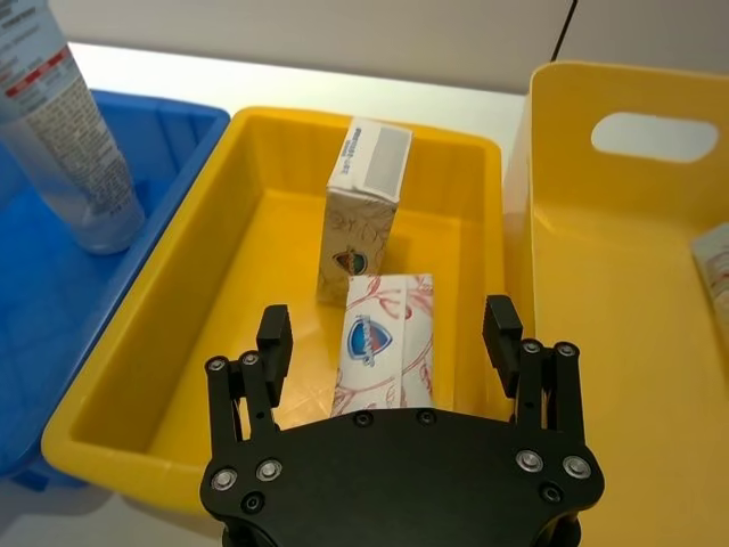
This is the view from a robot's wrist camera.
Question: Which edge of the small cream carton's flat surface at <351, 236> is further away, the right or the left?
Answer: left

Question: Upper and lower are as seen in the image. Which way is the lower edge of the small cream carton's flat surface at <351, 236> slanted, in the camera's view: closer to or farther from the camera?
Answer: farther

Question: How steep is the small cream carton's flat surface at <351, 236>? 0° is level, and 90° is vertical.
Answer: 82 degrees

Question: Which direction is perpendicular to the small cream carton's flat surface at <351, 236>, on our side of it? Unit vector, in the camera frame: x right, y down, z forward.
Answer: (-0.25, 0.85, -0.47)

